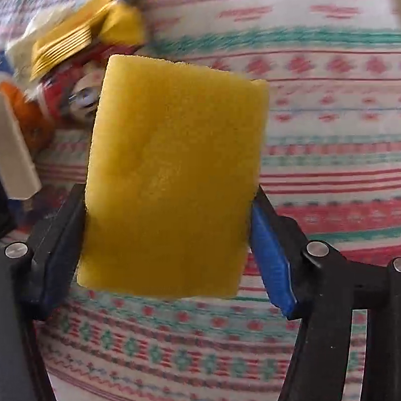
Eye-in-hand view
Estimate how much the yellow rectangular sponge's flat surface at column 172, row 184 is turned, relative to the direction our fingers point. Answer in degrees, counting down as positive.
-16

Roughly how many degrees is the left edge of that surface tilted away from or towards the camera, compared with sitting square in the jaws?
Towards by 4°

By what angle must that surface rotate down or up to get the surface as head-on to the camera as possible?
Turn it up by 12°

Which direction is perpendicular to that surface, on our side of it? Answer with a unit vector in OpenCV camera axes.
(0.18, 0.26, -0.95)

